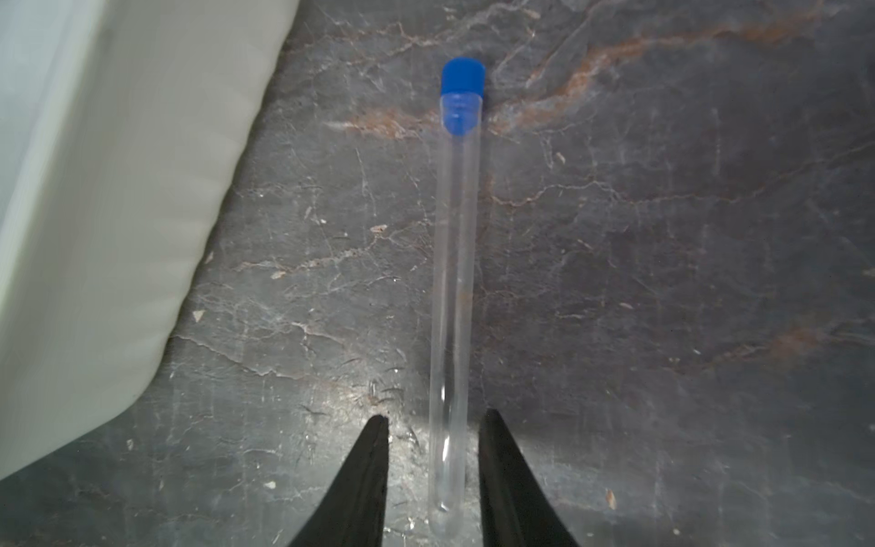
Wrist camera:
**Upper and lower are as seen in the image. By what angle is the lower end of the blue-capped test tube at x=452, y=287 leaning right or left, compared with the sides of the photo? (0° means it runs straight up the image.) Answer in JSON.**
{"direction": "left", "degrees": 2}

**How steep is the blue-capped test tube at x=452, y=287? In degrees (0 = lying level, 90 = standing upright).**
0°.

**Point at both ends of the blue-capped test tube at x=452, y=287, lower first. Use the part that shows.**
x=443, y=538 and x=460, y=57

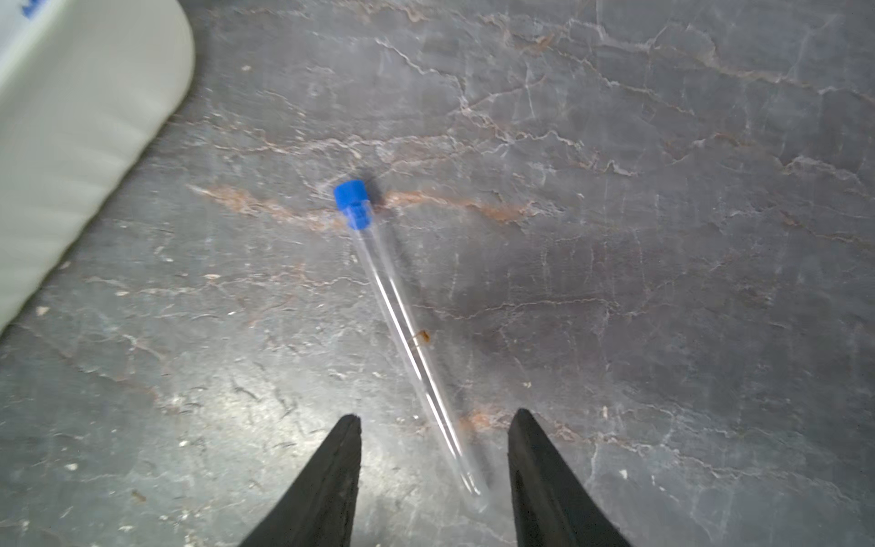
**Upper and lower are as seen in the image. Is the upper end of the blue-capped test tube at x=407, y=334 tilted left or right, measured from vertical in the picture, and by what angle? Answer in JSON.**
{"direction": "left", "degrees": 22}

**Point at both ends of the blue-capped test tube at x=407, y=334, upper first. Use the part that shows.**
x=346, y=182 and x=479, y=513

